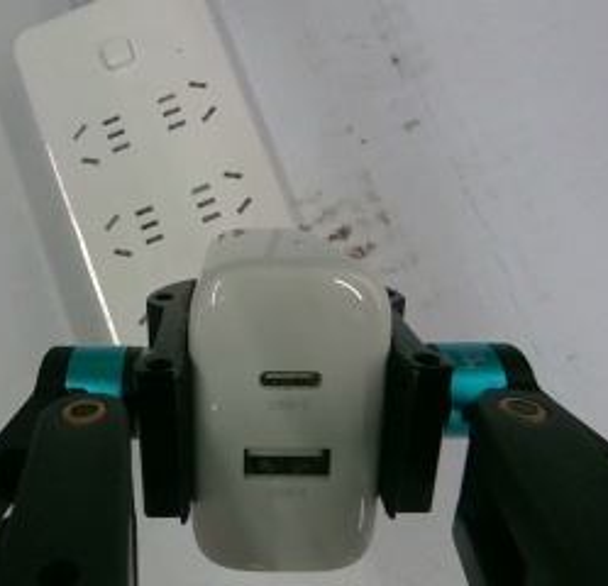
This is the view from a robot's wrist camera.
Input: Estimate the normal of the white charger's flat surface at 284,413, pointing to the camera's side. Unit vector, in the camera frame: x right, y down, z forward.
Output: x=0.13, y=0.21, z=-0.97
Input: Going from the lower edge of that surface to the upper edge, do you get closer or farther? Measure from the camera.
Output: closer
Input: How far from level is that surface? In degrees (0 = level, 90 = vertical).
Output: 17 degrees
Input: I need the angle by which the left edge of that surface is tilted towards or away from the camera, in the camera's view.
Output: towards by 6 degrees
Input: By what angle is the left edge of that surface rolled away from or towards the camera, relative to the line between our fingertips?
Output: away by 2 degrees
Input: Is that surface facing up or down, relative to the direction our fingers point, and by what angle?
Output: up by 6 degrees
